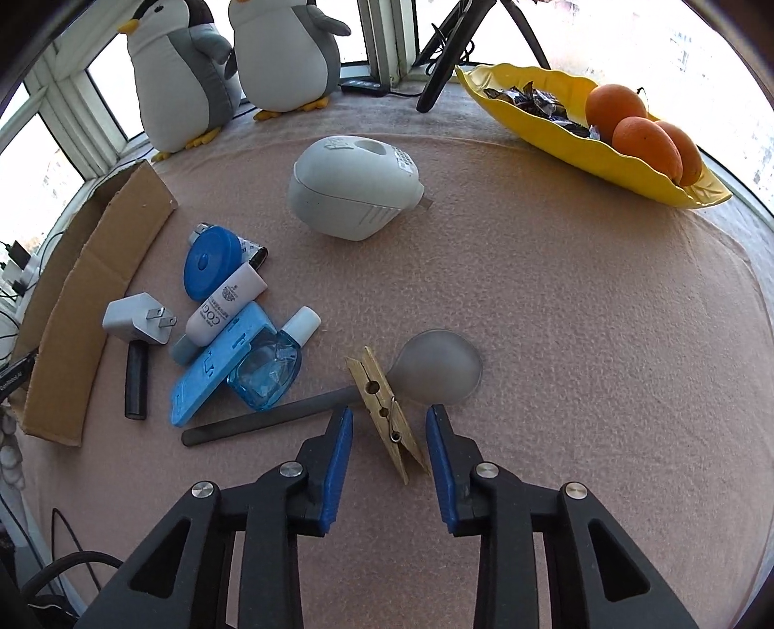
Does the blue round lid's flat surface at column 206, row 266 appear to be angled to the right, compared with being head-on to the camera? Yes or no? No
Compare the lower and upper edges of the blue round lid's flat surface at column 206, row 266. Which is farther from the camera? The upper edge
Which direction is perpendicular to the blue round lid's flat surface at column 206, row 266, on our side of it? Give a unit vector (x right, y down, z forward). (-0.24, -0.12, -0.96)
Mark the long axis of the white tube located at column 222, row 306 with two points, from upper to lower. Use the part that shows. column 256, row 271 and column 190, row 342
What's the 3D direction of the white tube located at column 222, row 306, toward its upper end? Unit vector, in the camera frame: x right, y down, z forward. (0.68, -0.69, 0.23)
